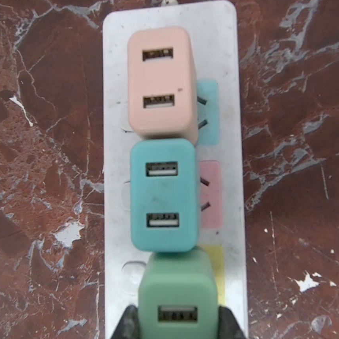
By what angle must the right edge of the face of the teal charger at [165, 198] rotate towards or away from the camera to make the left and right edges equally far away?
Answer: turn it 9 degrees away from the camera
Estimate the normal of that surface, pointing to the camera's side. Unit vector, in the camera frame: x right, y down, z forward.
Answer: [-0.14, -0.07, -0.99]
